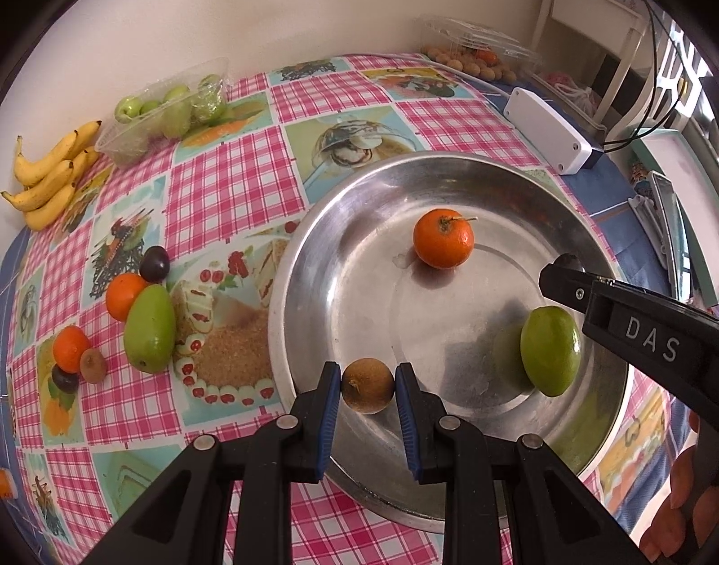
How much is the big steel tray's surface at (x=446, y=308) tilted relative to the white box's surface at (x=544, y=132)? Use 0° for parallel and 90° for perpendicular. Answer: 84°.
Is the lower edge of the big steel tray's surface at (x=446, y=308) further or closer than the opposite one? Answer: Closer.
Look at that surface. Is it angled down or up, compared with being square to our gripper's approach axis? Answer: Up.
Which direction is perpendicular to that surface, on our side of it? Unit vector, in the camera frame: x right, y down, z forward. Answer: (0.00, -0.40, -0.92)
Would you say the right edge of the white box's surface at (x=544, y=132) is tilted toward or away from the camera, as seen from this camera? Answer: Toward the camera.
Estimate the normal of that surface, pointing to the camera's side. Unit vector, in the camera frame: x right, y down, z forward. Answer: (-0.94, 0.24, -0.23)
